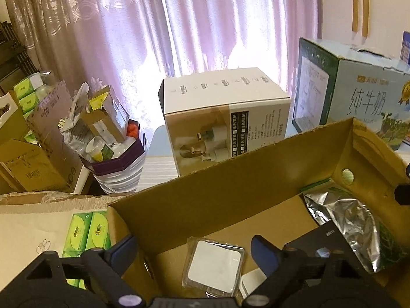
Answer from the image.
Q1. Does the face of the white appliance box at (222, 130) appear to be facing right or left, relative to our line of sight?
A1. right

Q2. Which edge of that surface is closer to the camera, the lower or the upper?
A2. upper

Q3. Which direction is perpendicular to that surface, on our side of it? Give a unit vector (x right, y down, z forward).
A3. [0.16, 0.64, -0.75]

